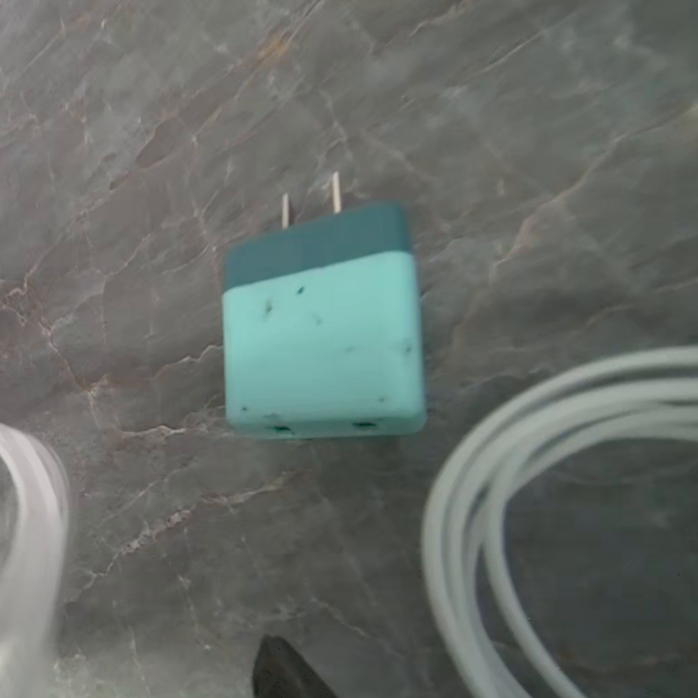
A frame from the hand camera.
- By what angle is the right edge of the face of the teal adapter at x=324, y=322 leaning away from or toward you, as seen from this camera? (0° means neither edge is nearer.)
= toward by 11 degrees
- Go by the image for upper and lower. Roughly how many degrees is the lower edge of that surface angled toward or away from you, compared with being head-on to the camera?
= toward by 19 degrees
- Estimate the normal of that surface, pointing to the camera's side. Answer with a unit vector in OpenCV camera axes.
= [-0.14, -0.27, -0.95]
